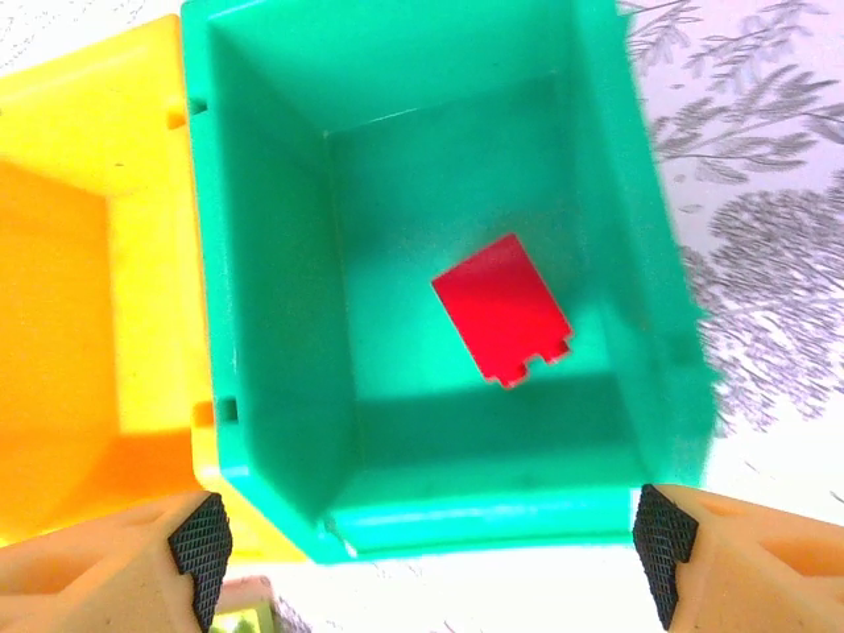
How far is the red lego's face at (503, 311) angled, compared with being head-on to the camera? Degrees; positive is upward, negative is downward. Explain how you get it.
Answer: Normal (right, down, forward): x=-0.27, y=-0.05, z=-0.96
Result: 4
